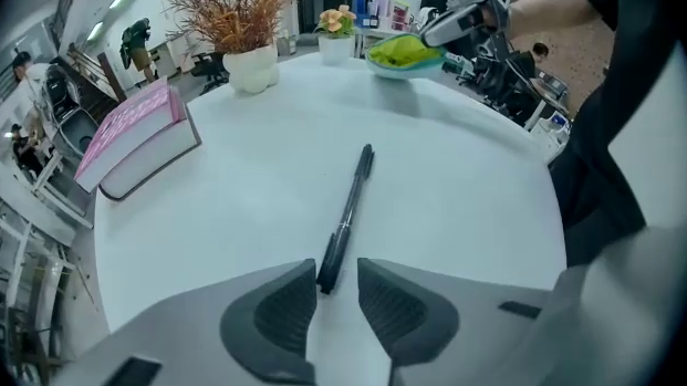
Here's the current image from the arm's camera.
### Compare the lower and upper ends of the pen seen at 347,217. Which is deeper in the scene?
Upper.

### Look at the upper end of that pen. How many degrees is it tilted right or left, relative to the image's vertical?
18° right.

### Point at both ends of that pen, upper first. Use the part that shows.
370,144 and 321,292

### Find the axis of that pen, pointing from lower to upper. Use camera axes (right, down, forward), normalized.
(0.29, -0.79, 0.54)

